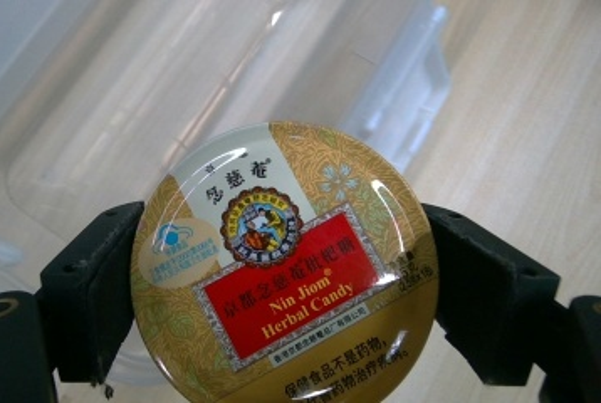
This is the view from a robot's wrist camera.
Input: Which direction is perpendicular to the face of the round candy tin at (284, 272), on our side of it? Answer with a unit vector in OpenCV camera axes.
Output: [0.14, -0.08, -0.99]
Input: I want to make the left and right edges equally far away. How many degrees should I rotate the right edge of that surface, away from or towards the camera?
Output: Turn it towards the camera by 5 deg
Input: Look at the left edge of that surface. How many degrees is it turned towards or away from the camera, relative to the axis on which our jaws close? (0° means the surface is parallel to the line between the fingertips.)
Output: Away from the camera by 1 deg
